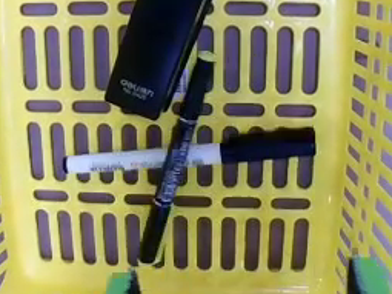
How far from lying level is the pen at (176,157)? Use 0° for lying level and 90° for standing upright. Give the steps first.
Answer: Ends: upper (207,52); lower (144,263)
Axis, lower to upper (right, down, forward): (0.28, -0.91, -0.30)
Up: (-0.05, 0.30, -0.95)
Result: 0 deg
